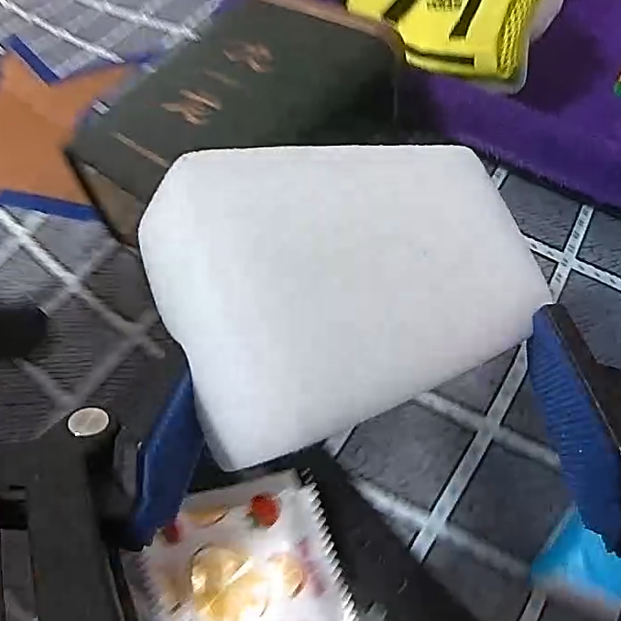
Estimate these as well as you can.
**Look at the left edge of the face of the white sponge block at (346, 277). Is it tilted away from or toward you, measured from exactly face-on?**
toward me

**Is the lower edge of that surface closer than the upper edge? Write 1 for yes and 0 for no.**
1

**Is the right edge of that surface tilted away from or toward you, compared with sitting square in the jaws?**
away from me

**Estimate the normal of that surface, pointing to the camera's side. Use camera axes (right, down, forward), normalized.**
(0.25, -0.32, -0.91)

